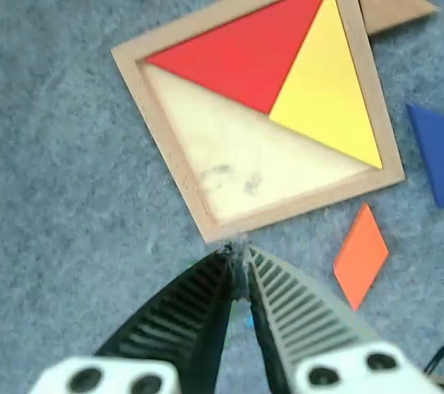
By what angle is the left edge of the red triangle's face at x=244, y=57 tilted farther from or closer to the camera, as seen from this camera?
Farther from the camera by 6°.
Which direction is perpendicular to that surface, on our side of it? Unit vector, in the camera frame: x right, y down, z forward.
[-0.16, 0.37, -0.92]
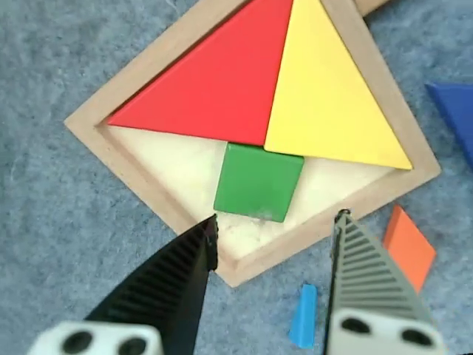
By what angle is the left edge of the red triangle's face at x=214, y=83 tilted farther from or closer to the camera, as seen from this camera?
Farther from the camera by 4°.
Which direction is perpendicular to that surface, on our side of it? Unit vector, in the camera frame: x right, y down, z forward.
[-0.02, 0.46, -0.89]
